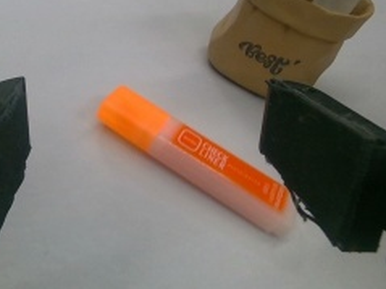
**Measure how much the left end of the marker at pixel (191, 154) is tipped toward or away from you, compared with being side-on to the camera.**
1° toward me.

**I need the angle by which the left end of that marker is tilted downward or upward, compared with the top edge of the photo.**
34° upward.

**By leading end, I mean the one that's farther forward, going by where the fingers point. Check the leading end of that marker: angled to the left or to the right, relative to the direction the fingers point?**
To the left.

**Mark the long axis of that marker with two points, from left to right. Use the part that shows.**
(106, 96) and (292, 222)

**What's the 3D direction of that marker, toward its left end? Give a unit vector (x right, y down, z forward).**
x=-0.83, y=-0.56, z=0.00

